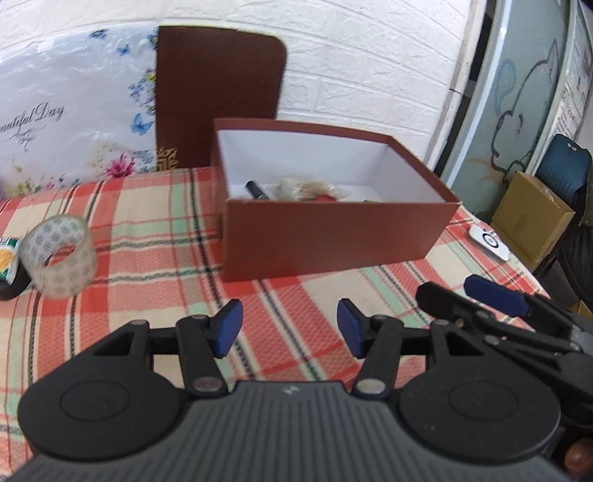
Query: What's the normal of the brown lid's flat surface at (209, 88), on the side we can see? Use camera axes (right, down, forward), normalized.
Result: [0.42, 0.61, -0.68]
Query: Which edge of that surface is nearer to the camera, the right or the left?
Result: left
